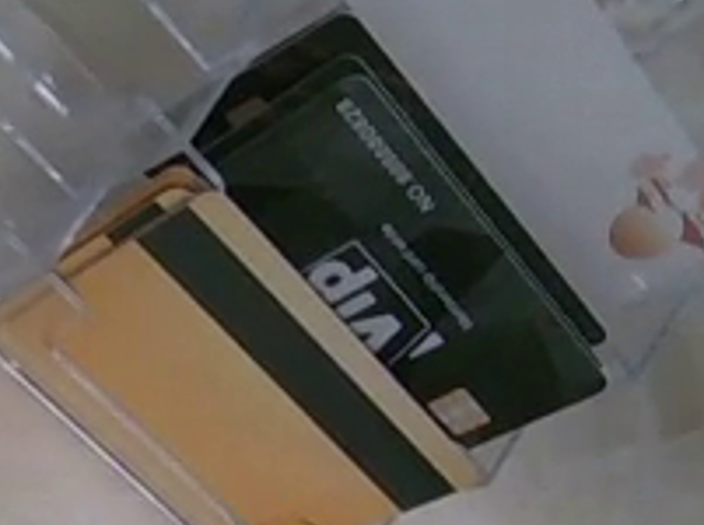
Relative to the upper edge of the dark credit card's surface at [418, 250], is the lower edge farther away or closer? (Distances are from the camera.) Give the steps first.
Normal (right, down, forward): [0.02, 0.56, -0.83]
Result: farther away
